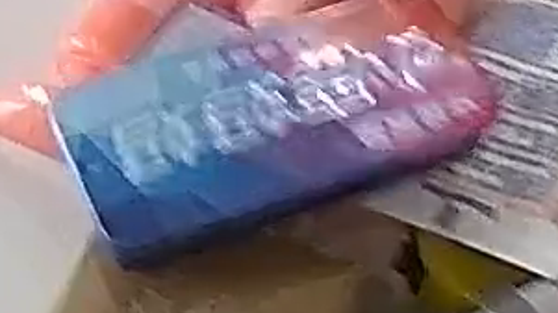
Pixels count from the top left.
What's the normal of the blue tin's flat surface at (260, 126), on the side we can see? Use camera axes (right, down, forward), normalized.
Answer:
[0.08, -0.57, -0.82]
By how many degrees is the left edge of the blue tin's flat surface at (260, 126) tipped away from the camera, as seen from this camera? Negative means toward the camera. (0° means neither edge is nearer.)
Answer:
-5
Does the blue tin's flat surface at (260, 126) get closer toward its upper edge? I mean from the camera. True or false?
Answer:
False.
